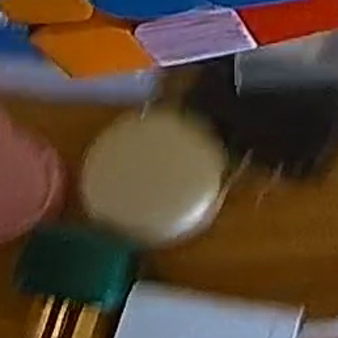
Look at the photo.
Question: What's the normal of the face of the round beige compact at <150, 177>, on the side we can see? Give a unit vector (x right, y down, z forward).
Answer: x=-0.19, y=-0.26, z=-0.95

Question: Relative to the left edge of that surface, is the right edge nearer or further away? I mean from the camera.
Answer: nearer

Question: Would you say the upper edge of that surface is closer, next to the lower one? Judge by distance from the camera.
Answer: nope

